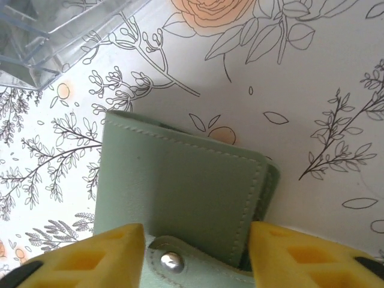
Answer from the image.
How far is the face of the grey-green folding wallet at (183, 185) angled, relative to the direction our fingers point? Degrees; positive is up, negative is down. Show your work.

Normal (right, down, forward): [-0.30, 0.17, -0.94]
Fingers: [0.00, -0.42, 0.91]
Result: 15

